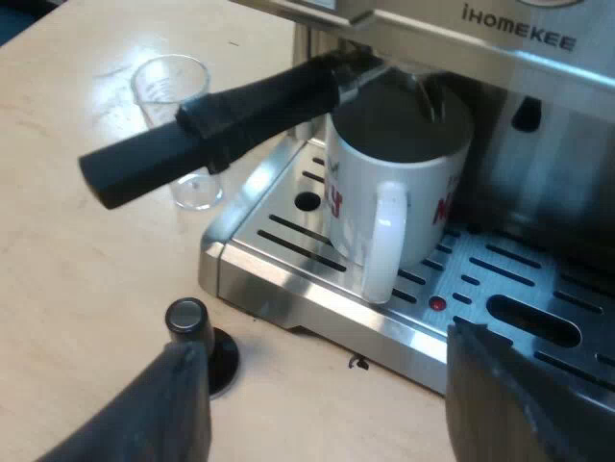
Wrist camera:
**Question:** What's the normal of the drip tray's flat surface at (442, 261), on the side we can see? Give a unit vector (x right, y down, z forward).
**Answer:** [0.00, -0.62, -0.79]

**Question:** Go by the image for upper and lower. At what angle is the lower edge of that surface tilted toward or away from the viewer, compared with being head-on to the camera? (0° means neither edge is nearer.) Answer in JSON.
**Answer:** {"direction": "toward", "degrees": 36}

